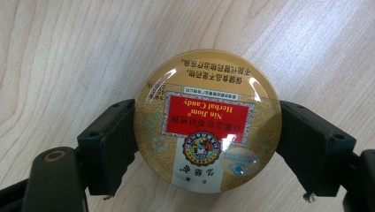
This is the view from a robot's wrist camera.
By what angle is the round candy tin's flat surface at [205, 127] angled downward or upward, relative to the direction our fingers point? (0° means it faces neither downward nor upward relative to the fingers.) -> up by 8 deg
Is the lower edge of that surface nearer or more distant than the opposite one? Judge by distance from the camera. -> more distant
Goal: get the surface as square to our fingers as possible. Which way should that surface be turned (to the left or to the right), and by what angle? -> turn it right by 4 deg
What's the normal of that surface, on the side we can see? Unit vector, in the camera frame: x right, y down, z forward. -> [-0.06, 0.16, -0.98]
